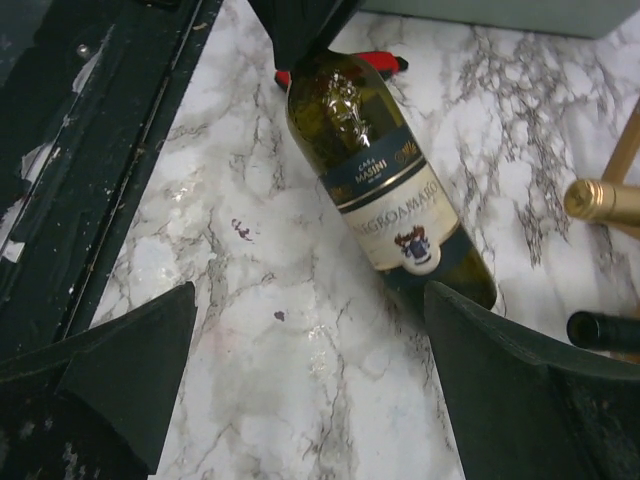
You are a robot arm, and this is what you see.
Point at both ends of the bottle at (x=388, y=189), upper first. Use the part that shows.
(x=306, y=56) and (x=468, y=320)
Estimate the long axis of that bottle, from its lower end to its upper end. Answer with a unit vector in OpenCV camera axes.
[-0.55, -0.82, -0.15]
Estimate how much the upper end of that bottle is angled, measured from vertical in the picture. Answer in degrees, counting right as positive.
-32
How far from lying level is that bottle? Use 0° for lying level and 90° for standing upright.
19°
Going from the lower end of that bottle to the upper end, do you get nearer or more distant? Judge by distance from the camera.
Nearer
